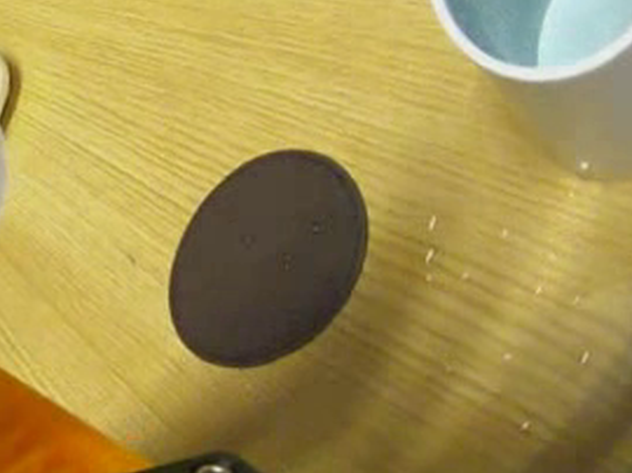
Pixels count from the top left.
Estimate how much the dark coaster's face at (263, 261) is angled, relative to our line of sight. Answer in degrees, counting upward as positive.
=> 14
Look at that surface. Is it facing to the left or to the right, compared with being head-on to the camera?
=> to the left
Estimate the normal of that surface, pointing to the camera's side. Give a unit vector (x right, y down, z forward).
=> [-0.50, -0.21, -0.84]
